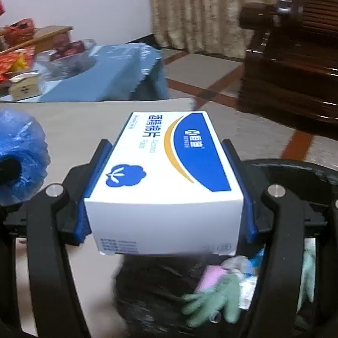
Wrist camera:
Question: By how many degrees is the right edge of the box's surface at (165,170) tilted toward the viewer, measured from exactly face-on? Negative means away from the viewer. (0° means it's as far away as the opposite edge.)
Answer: 3

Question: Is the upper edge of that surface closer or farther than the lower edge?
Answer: Farther.

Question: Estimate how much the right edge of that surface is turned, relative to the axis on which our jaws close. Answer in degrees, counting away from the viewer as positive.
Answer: -2

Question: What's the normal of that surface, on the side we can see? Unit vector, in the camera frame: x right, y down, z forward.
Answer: [-0.02, -0.84, -0.54]

